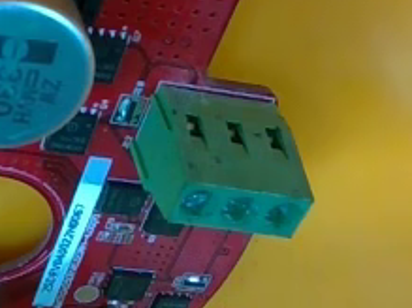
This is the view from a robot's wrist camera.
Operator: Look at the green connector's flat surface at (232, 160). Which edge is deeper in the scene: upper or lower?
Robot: upper
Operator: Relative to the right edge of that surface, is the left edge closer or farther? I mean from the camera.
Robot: closer
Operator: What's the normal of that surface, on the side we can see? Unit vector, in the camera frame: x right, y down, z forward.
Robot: [0.39, -0.59, -0.71]
